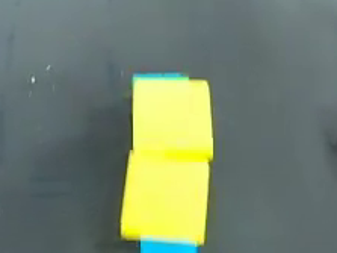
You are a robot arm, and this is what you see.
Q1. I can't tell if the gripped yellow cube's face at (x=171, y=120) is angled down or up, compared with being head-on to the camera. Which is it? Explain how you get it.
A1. Normal (right, down, forward): x=0.08, y=-0.35, z=-0.93
Result: Up.

